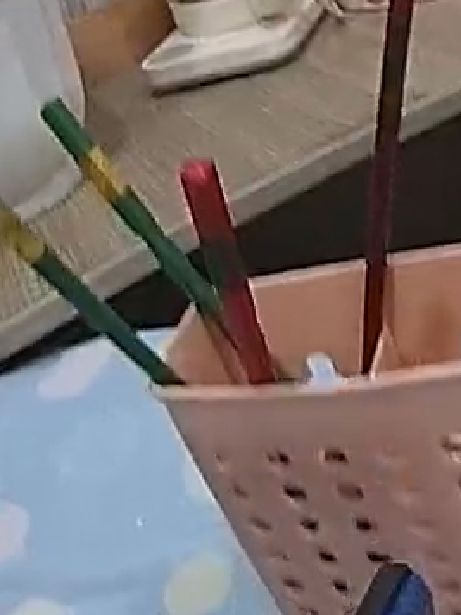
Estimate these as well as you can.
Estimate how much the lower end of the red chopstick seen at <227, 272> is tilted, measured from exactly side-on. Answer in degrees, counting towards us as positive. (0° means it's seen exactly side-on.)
-49
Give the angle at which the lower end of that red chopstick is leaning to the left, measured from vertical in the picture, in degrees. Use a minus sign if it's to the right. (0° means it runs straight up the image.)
-17
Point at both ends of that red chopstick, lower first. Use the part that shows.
<264, 386> and <194, 158>
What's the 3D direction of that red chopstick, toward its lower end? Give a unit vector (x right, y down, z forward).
x=0.21, y=0.61, z=0.77
